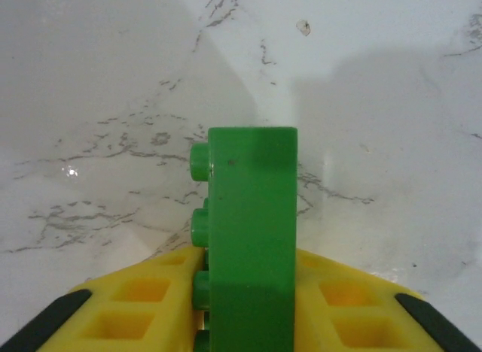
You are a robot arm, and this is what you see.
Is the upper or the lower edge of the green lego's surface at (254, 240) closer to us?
the upper edge
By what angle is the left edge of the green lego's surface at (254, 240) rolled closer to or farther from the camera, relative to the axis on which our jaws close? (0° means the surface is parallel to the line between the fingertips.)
1° farther from the camera
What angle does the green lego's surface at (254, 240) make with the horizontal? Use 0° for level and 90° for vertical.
7°
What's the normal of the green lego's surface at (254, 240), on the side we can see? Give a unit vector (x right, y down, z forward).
x=-0.04, y=0.11, z=-0.99
